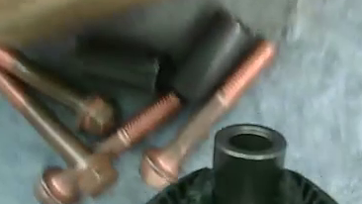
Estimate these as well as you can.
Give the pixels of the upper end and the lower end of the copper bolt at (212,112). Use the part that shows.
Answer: (274,43) and (147,184)
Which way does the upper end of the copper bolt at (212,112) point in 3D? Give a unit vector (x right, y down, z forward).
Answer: (0.63, -0.73, -0.27)
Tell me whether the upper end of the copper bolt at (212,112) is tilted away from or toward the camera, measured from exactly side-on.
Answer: Toward the camera
